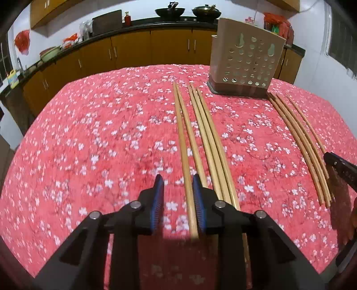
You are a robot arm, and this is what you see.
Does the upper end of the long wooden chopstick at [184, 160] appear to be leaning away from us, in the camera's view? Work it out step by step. Ends: upper [173, 82]; lower [194, 239]
Axis, lower to upper (right, down, forward): (-0.09, -0.77, 0.63)
Result: yep
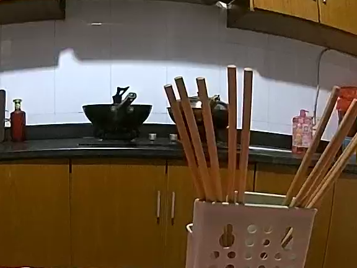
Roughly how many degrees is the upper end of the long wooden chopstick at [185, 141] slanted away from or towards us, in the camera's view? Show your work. Ends: upper [167, 84]; lower [201, 199]
Axis, lower to upper (right, down, forward): (-0.26, -0.89, -0.36)
Result: towards us by 23°
